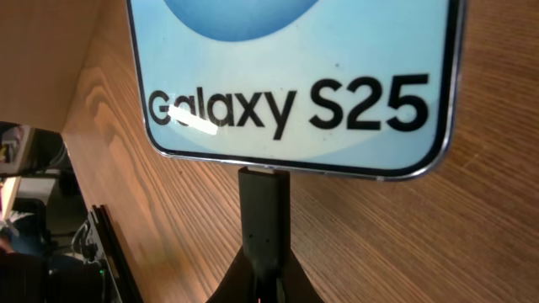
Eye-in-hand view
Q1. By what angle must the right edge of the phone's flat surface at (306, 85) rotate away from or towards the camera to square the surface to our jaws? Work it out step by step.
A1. Normal (right, down, forward): [-0.43, 0.29, -0.86]
Line between the fingertips: [1.00, 0.01, 0.00]
Result: Turn it away from the camera by 25 deg

